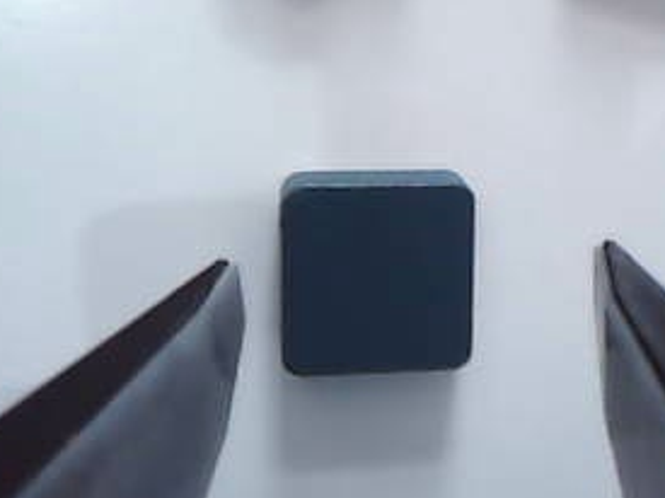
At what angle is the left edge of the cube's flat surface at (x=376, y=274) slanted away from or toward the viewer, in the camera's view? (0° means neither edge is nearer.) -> 5 degrees toward the viewer
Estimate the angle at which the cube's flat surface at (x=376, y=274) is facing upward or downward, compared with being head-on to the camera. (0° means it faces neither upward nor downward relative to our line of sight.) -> 16 degrees downward
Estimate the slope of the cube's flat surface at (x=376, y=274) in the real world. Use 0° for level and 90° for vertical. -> 1 degree
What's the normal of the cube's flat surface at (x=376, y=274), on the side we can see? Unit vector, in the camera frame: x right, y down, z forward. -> (0.04, 0.26, -0.96)
